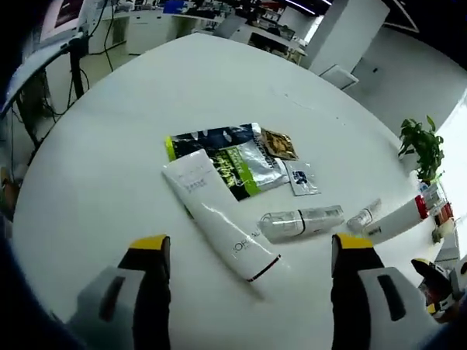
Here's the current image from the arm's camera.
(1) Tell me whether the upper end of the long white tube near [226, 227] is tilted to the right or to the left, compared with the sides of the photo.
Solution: left
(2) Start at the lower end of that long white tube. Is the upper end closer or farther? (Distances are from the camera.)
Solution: farther
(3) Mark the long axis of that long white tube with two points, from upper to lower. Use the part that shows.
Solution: [182, 155] and [279, 291]
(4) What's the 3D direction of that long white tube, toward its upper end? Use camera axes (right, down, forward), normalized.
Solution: (-0.56, -0.72, 0.42)
